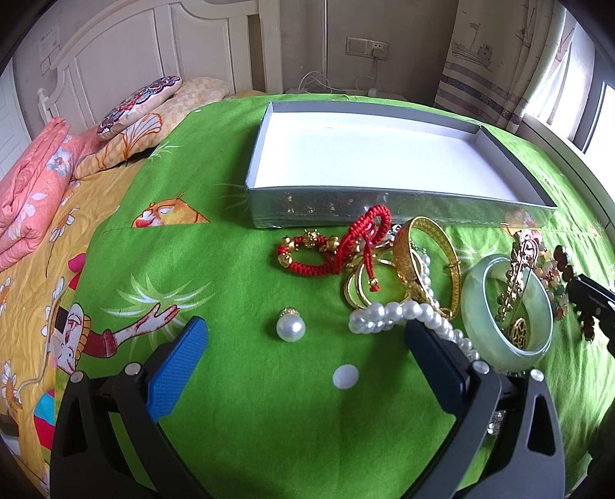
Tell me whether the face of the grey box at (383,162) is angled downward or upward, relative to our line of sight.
Up.
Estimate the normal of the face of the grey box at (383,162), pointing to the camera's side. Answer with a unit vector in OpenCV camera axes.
(0.00, -0.58, -0.81)
